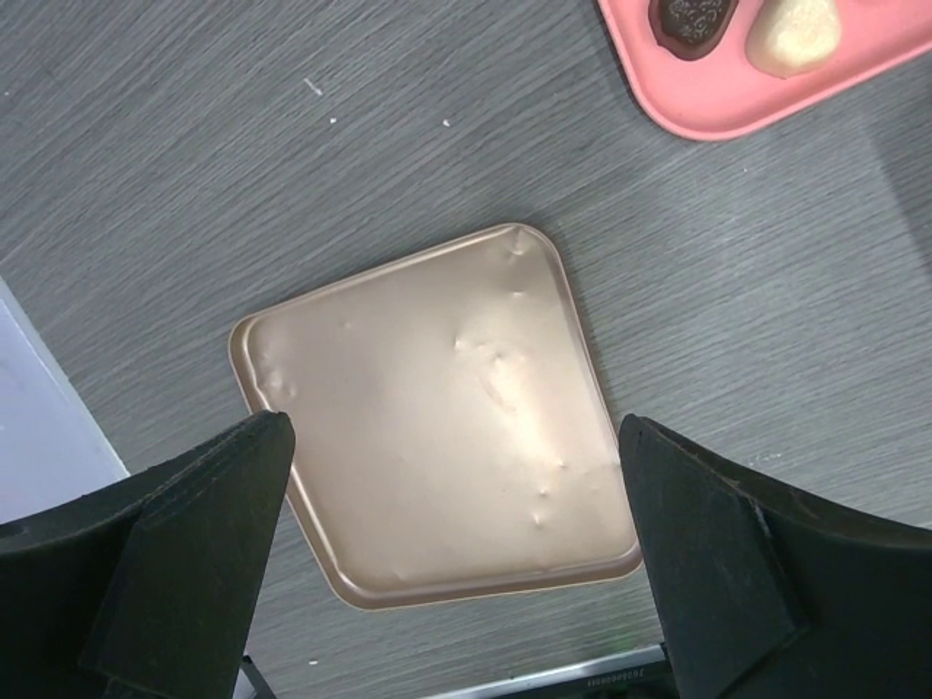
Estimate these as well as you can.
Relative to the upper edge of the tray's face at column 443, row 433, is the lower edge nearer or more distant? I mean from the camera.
More distant
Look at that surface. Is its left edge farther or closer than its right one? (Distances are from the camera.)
Farther
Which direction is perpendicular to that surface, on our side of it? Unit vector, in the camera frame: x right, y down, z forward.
x=-0.26, y=0.28, z=-0.92
